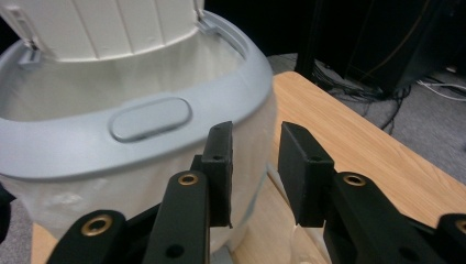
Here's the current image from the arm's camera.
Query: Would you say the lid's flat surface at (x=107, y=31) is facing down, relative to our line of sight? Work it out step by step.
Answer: Normal (right, down, forward): [0.40, 0.64, -0.66]
Result: Yep.
